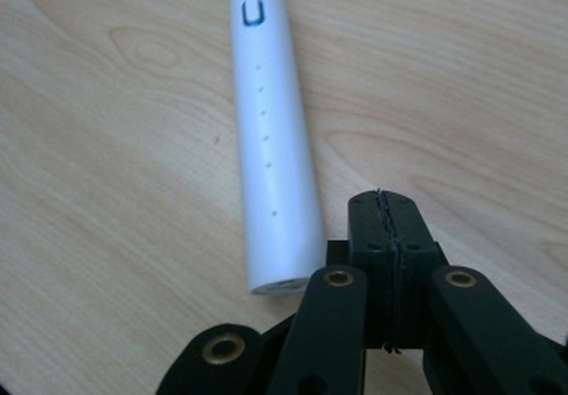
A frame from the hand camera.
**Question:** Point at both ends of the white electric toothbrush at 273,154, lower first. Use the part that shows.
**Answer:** 289,292 and 256,0

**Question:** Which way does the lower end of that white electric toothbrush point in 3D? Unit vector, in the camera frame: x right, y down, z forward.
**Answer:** x=0.11, y=0.95, z=-0.28

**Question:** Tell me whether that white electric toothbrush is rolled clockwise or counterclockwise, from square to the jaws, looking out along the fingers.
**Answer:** counterclockwise

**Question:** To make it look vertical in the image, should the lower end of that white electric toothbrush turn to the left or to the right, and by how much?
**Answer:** turn it 6° to the left

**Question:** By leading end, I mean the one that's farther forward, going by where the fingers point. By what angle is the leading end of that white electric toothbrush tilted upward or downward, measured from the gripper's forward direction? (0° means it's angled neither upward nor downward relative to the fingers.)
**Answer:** 57° upward

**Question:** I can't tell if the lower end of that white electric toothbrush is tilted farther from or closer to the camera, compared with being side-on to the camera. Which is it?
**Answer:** closer to the camera

